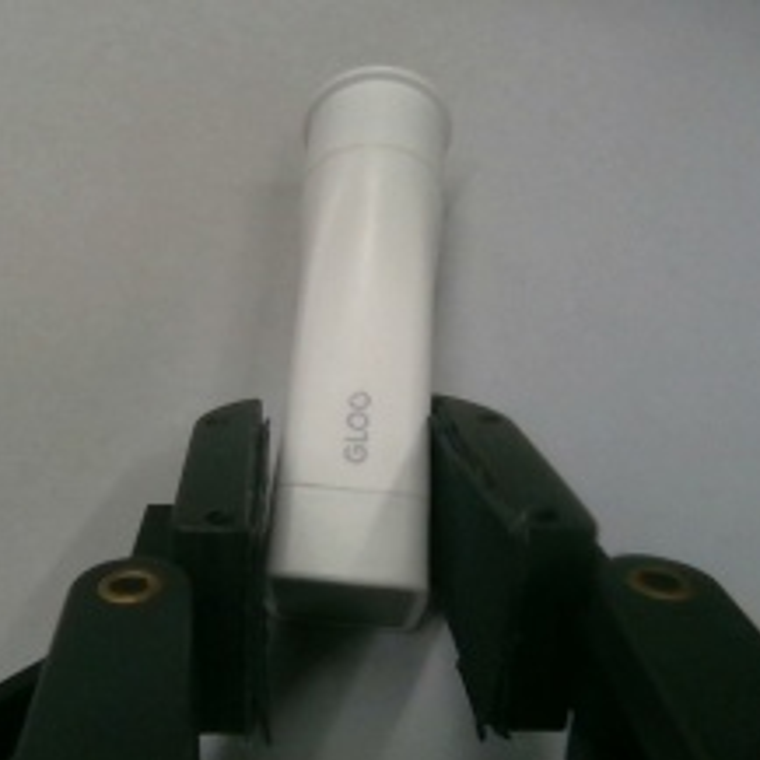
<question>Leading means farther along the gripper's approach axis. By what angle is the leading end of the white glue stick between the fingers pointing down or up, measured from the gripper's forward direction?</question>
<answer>48 degrees up.</answer>
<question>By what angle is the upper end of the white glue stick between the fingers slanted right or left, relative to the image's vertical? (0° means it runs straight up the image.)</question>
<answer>3 degrees right.</answer>
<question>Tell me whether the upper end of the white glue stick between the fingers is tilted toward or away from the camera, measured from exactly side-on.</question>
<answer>Away from the camera.</answer>
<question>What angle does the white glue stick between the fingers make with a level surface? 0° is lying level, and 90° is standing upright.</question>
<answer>7 degrees.</answer>
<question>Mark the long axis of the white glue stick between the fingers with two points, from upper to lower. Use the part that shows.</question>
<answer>(x=376, y=68) and (x=350, y=623)</answer>
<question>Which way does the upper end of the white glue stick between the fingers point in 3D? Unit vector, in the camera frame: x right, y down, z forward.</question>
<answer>x=0.03, y=-0.89, z=0.46</answer>
